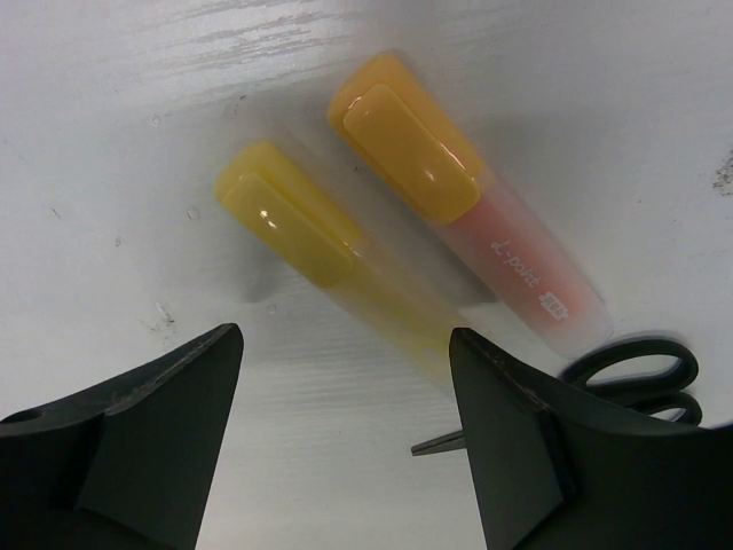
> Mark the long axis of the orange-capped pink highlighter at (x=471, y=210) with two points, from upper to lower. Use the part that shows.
(x=351, y=77) and (x=593, y=348)
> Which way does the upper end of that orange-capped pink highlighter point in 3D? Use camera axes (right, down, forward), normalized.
x=-0.68, y=-0.58, z=-0.44
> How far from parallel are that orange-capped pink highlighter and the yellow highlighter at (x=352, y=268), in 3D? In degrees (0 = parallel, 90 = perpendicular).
1 deg.
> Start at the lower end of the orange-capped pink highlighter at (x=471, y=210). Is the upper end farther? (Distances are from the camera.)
No.
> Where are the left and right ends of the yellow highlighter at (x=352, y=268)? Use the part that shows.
(x=230, y=163) and (x=472, y=371)
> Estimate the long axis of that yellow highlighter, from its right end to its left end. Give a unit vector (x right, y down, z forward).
x=-0.67, y=-0.58, z=-0.46
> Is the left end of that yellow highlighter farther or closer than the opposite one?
Closer.
